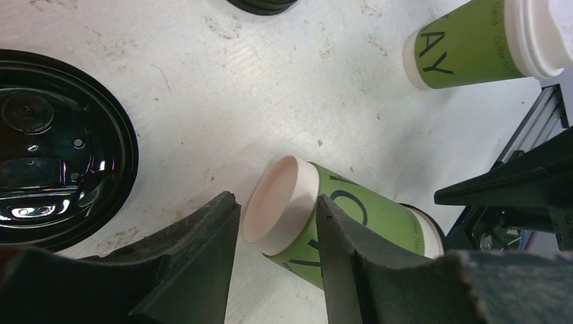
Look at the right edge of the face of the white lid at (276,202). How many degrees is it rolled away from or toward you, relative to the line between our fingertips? toward by 50 degrees
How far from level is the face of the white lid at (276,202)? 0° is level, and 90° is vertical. 88 degrees
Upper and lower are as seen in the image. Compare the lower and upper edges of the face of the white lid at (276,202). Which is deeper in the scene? upper
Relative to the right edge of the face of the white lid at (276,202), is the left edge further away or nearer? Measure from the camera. further away
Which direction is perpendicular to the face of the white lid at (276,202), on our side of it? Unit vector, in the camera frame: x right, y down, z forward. [-0.77, -0.47, -0.44]
